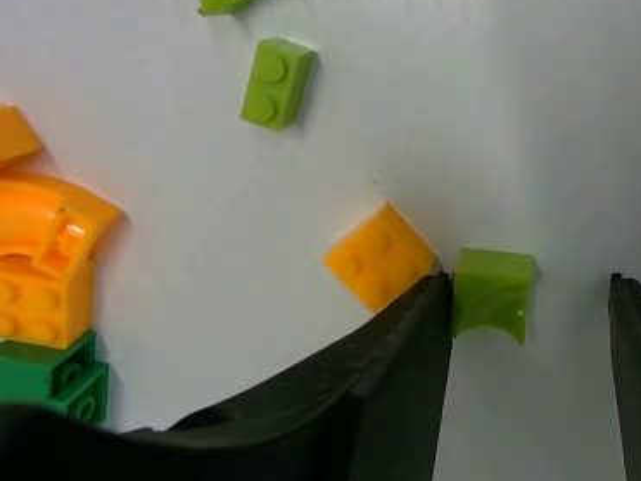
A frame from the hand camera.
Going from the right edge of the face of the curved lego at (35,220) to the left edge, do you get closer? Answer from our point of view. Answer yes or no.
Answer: No.
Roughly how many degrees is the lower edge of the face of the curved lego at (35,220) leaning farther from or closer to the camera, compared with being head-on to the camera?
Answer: Farther by 18°.
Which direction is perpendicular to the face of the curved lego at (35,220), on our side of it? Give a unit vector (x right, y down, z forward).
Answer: (-0.30, 0.28, -0.91)
